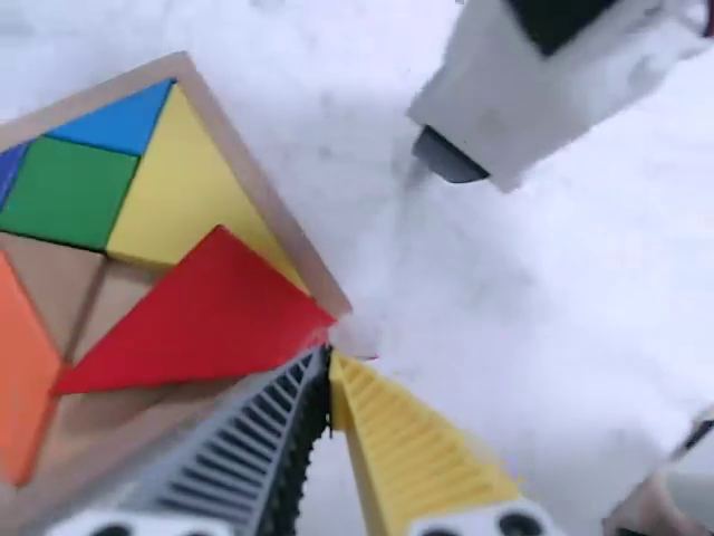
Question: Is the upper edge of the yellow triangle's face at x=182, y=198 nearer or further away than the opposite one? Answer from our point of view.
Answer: Further away

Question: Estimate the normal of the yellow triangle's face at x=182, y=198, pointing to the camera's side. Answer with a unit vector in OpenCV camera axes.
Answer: x=0.19, y=-0.31, z=-0.93

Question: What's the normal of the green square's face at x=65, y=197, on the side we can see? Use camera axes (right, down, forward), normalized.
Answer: x=0.13, y=-0.30, z=-0.94

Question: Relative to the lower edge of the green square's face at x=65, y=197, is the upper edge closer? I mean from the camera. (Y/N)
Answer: N

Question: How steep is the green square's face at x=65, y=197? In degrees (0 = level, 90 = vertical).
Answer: 1°

